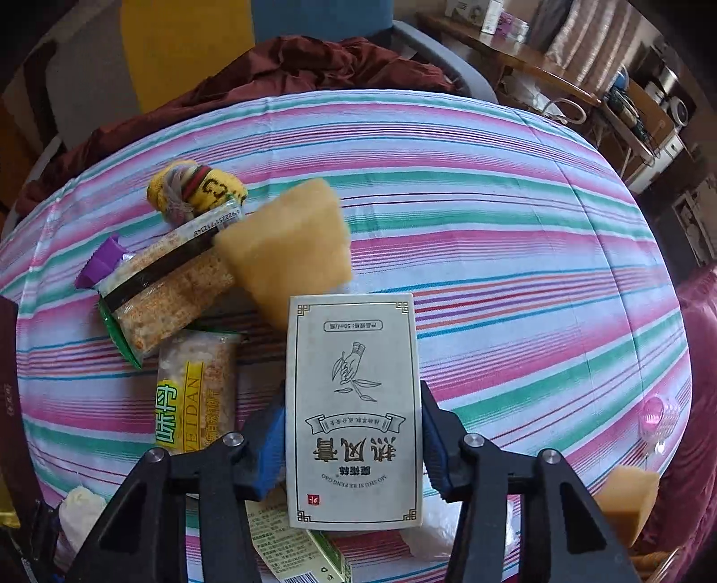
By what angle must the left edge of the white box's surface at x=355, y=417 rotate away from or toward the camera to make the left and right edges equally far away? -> Turn it 1° toward the camera
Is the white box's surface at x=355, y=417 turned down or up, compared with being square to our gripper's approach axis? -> Up
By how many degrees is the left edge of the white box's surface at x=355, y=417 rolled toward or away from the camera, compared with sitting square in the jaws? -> 2° away
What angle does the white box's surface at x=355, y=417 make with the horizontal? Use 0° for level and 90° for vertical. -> 5°
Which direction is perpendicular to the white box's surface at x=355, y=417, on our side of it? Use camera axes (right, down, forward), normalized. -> x=-0.01, y=-0.42, z=-0.91
